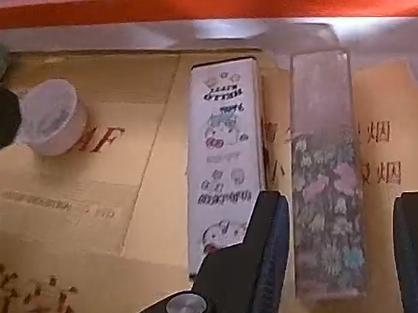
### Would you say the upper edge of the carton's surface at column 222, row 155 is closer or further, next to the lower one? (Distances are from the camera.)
further

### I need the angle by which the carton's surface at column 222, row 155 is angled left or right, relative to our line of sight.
left by 20°

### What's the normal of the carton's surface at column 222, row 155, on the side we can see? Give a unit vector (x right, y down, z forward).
[-0.32, -0.46, -0.83]

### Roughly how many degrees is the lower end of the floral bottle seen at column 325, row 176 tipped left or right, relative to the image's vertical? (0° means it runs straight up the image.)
right by 4°

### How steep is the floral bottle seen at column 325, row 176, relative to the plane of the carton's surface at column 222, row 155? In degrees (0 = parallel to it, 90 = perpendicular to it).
0°

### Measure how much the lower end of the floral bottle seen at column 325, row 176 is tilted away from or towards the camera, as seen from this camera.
towards by 28°

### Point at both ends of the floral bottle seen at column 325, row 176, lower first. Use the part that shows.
column 336, row 301 and column 316, row 51

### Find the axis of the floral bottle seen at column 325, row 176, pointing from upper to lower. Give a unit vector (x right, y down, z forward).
[-0.05, 0.88, -0.47]

